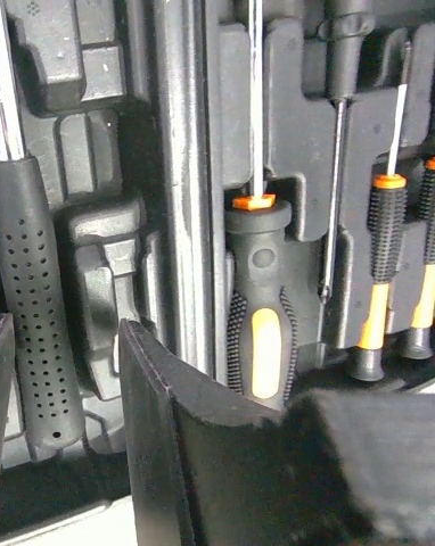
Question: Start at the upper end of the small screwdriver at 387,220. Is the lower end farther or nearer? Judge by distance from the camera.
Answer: farther

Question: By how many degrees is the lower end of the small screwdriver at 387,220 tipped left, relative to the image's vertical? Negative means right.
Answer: 6

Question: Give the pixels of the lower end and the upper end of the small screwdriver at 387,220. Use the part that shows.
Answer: 370,381 and 406,41

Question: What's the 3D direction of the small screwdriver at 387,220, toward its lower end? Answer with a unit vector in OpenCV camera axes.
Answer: (0.02, 0.94, 0.34)

